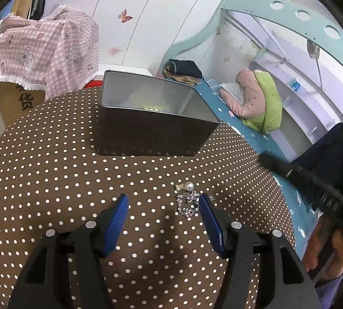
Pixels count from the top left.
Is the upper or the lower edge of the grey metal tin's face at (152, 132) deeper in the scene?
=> The lower edge
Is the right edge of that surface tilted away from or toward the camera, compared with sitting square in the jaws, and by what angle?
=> 15 degrees away from the camera
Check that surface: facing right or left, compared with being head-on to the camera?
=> Right
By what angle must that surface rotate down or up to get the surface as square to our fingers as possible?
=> Turn it 42 degrees up
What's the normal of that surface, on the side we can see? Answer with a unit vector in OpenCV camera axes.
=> (0.28, 0.80, -0.54)
